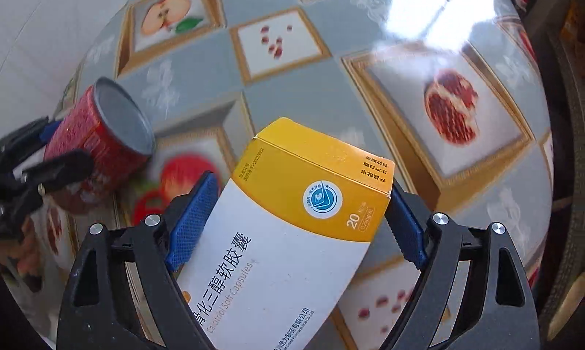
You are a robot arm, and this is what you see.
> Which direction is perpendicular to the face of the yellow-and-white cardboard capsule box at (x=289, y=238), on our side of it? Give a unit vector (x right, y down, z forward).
[-0.08, -0.22, -0.97]
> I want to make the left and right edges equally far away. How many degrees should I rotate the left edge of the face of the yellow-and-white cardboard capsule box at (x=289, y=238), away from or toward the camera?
turn it toward the camera by 5°
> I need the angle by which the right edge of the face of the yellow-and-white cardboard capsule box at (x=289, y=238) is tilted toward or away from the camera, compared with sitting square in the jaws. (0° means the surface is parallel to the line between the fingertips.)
toward by 3°
